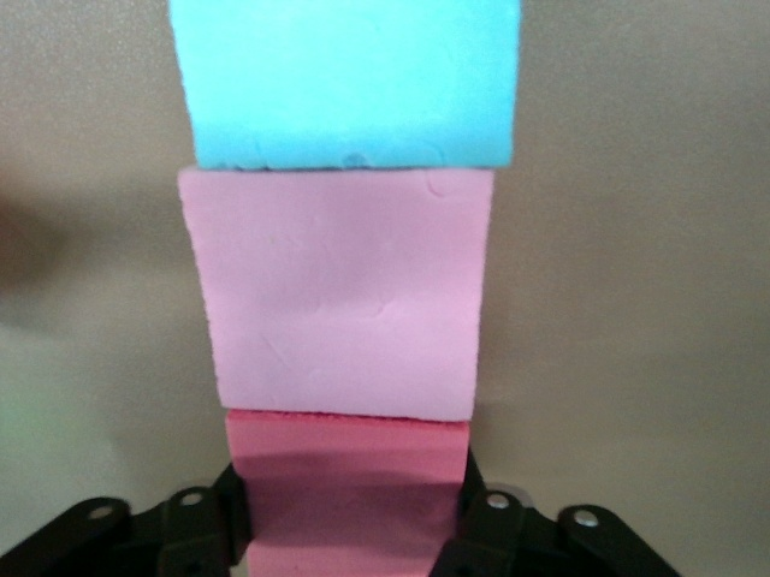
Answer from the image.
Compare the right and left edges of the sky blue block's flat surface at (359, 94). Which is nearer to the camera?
right

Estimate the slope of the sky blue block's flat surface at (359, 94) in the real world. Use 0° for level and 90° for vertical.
2°

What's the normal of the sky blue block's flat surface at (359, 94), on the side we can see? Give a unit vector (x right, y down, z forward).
(-0.12, 0.40, -0.91)

